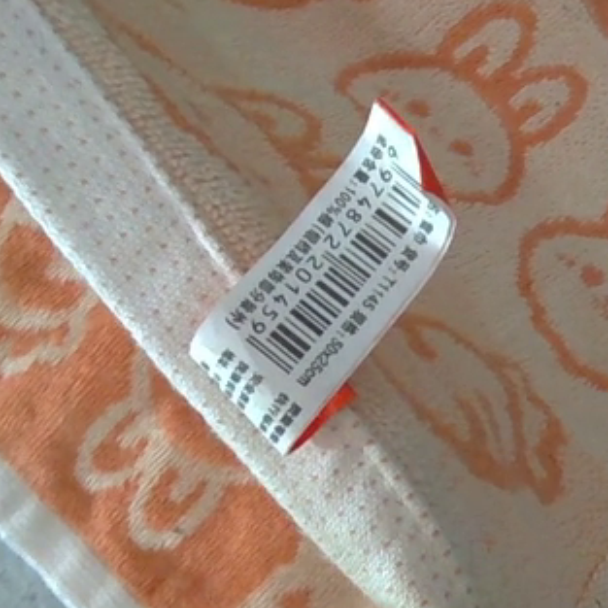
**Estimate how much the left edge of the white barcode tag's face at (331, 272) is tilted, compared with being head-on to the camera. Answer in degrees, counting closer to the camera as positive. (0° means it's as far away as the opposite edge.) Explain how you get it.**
Normal (right, down, forward): [-0.04, -0.28, -0.96]
Result: 0

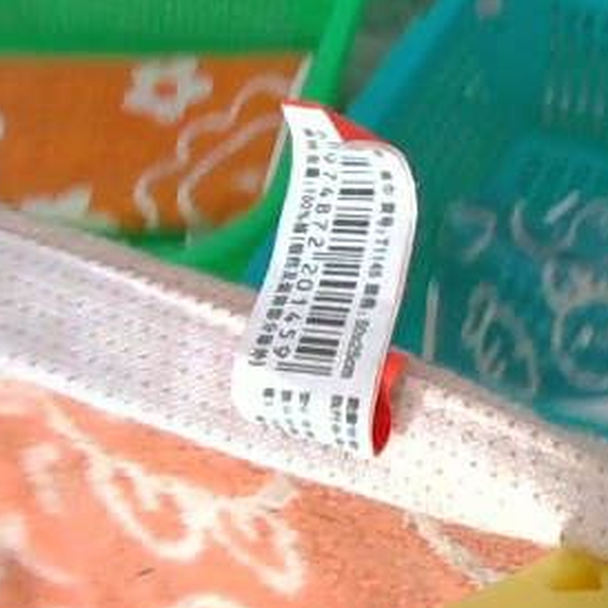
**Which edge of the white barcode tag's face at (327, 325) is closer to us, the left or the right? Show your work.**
Normal (right, down, forward): [-0.19, -0.43, -0.88]
Result: the right edge

